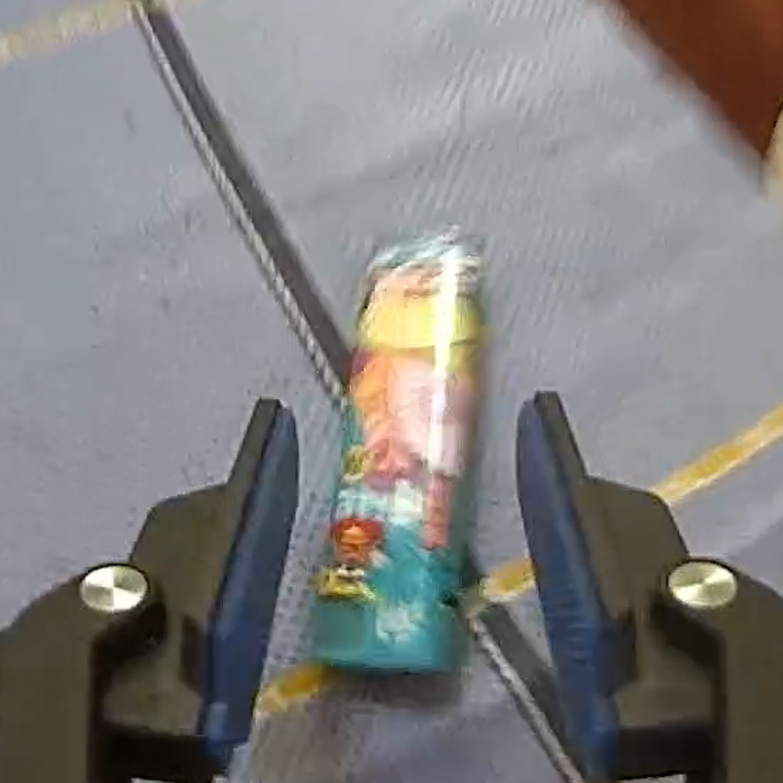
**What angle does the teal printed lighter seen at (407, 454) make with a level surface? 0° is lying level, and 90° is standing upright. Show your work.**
Ends: upper (430, 229); lower (383, 678)
Axis, lower to upper (right, down, forward): [0.10, -0.90, 0.43]
Up: [0.07, -0.36, -0.93]
Result: 4°

